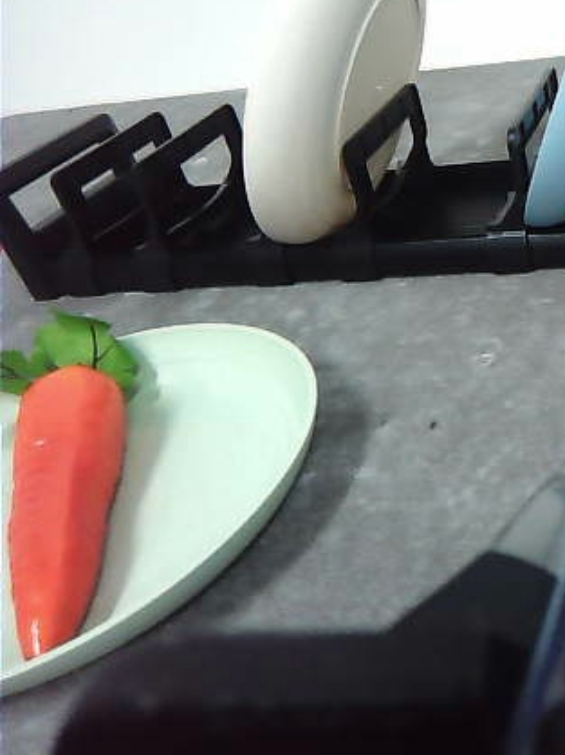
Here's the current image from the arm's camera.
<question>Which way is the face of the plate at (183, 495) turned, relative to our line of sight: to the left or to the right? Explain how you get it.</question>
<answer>Normal (right, down, forward): [-0.40, -0.76, -0.50]
Result: left</answer>
